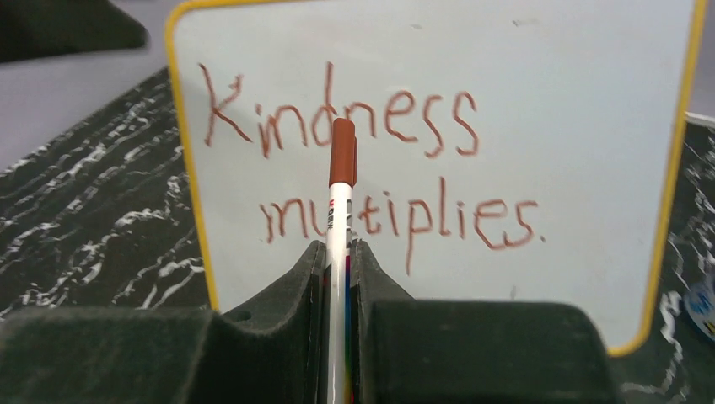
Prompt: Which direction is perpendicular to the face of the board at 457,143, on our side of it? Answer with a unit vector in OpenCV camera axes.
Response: (-0.09, 0.25, -0.96)

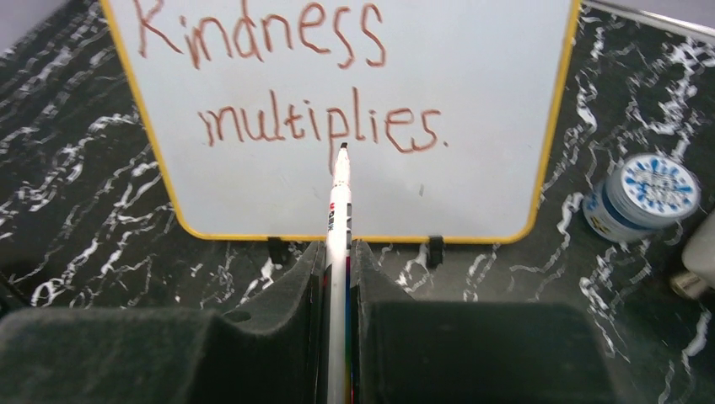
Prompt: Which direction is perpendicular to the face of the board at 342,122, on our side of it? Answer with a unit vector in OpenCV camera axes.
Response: (-0.11, 0.49, -0.86)

